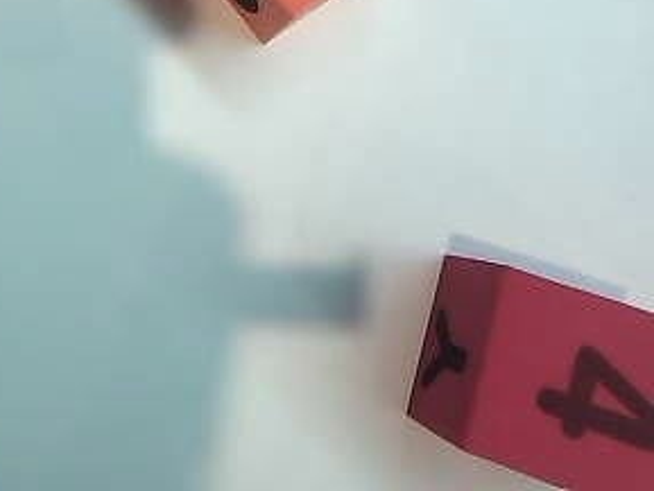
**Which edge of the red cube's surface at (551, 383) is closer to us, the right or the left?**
The left edge

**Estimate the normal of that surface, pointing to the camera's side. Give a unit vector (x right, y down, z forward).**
(0.22, 0.01, -0.97)

